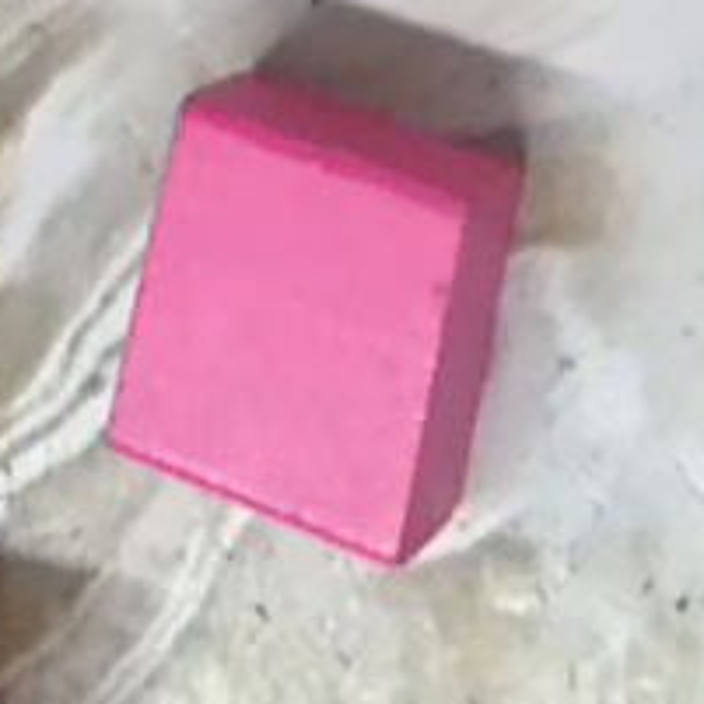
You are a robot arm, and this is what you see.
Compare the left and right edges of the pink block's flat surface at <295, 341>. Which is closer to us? The right edge
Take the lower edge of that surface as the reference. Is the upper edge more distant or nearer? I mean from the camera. Nearer
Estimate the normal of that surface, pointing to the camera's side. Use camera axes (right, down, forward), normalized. [-0.38, 0.23, -0.90]
